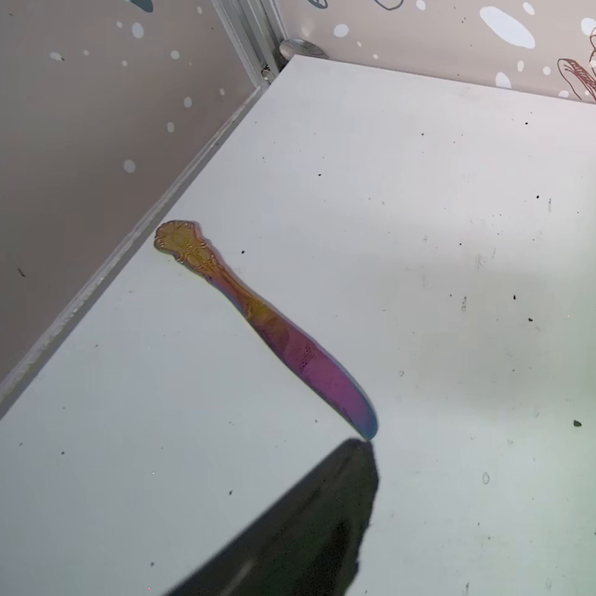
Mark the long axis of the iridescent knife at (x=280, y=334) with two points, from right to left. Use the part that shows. (x=379, y=429) and (x=164, y=223)
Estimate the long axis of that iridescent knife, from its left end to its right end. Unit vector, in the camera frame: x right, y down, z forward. [0.57, 0.57, -0.59]
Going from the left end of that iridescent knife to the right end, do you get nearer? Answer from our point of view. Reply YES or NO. YES
